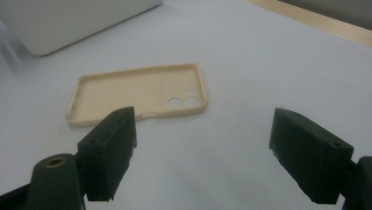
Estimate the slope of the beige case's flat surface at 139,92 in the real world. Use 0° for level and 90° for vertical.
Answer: 1 deg
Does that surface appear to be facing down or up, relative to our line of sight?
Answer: up
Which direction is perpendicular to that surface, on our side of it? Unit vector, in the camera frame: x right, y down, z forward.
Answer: (-0.04, -0.60, -0.80)
